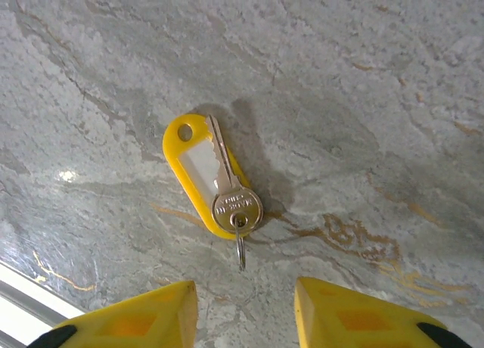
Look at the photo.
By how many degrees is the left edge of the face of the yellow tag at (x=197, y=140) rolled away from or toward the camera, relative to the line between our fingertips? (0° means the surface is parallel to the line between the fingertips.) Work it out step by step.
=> Normal (right, down, forward): (-0.11, 0.20, -0.98)
Line between the fingertips: (1.00, -0.02, -0.01)
Result: 6° away
